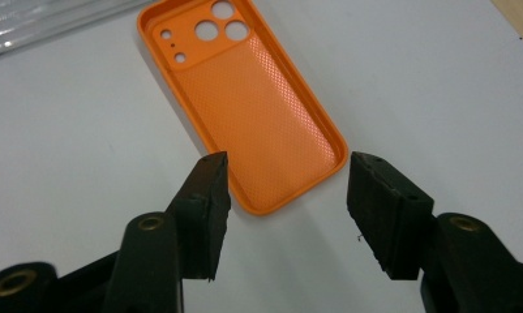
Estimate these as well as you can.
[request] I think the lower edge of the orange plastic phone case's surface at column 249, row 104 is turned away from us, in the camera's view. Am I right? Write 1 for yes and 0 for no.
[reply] 0
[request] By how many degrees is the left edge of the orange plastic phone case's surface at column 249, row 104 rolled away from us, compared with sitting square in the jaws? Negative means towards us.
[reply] -4
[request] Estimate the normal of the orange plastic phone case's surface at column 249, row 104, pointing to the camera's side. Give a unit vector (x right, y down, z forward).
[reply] x=0.06, y=-0.23, z=-0.97
